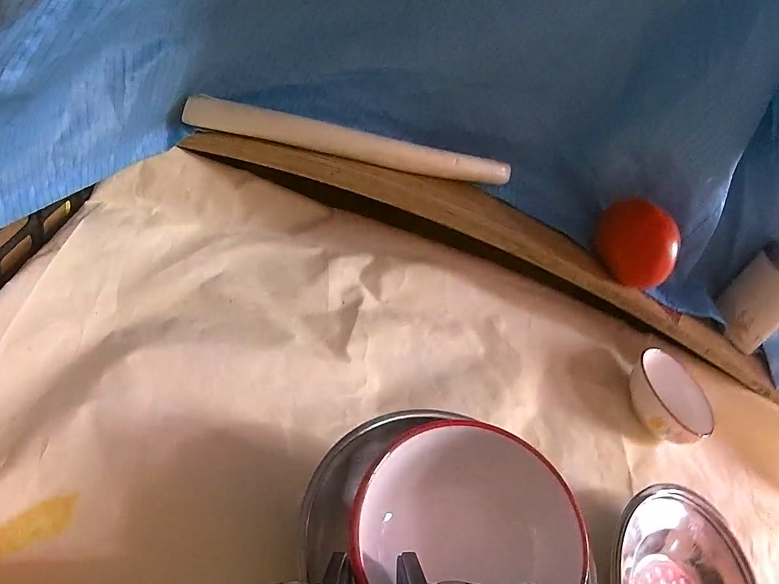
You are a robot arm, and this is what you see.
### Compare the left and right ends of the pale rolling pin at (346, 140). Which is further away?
Right

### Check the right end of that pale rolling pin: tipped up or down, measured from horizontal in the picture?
Down

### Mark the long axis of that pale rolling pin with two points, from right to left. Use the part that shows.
(505, 187) and (182, 116)

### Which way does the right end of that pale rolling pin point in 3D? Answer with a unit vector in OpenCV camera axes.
[0.92, 0.17, 0.35]

